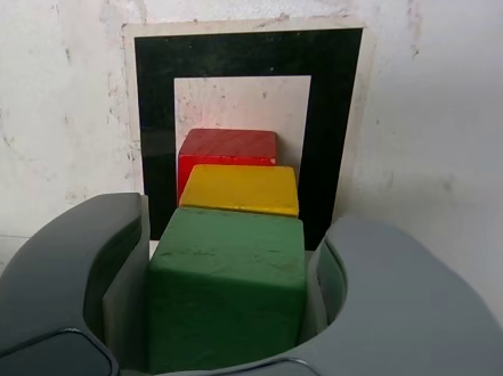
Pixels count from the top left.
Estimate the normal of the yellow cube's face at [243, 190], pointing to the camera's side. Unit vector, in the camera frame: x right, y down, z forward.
(0.06, -0.94, -0.34)

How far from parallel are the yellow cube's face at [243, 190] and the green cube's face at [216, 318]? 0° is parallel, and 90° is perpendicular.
84 degrees.

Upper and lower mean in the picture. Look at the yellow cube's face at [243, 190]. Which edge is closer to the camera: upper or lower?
The lower edge.

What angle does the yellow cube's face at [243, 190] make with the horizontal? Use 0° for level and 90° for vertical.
88 degrees.

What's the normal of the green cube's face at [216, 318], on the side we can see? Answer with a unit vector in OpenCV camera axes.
(-0.04, 0.24, -0.97)

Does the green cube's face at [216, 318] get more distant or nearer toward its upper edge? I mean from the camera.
Nearer.

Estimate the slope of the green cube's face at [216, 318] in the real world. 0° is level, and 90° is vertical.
8 degrees.

